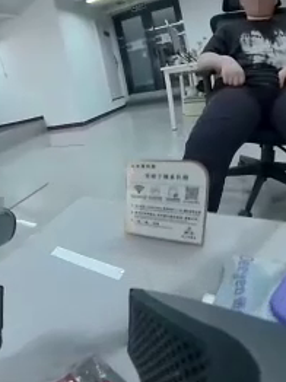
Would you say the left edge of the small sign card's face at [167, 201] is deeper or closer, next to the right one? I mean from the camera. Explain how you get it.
Normal (right, down, forward): (-0.30, 0.12, -0.94)
Result: deeper

